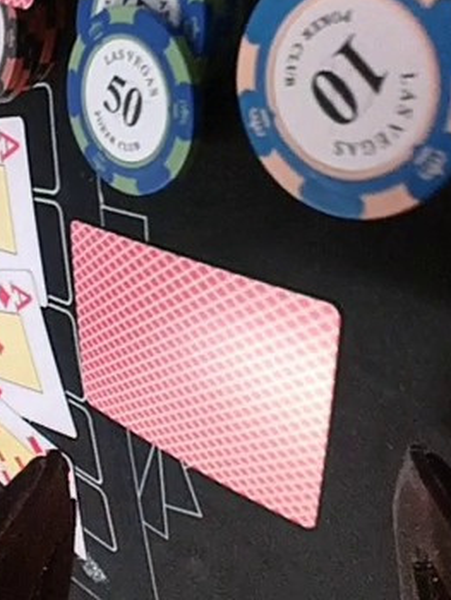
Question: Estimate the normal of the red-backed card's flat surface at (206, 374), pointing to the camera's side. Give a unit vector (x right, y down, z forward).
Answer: x=-0.64, y=0.31, z=-0.70

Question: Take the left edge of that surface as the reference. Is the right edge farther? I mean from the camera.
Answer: no

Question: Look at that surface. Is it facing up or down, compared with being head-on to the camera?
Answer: down

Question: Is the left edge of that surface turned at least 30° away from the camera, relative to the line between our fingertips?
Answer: yes

